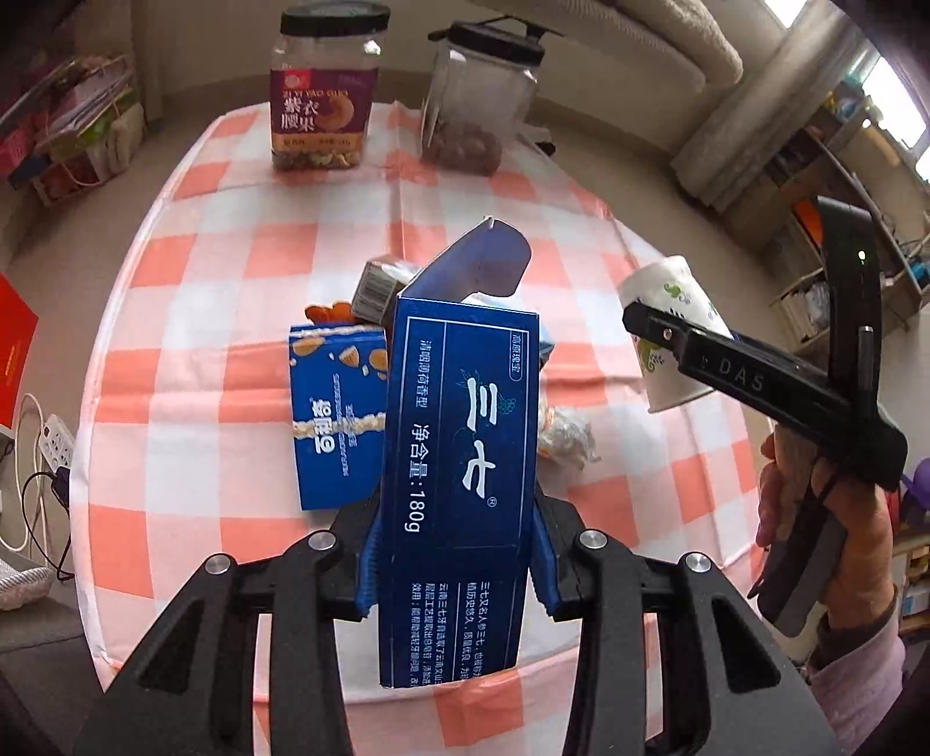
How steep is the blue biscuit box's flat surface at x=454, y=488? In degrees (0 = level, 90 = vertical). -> 17 degrees.
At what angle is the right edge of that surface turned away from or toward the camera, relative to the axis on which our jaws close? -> 9 degrees away.
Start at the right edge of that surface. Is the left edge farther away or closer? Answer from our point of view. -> Closer.
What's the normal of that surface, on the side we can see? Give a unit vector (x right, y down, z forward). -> [0.18, -0.12, -0.98]
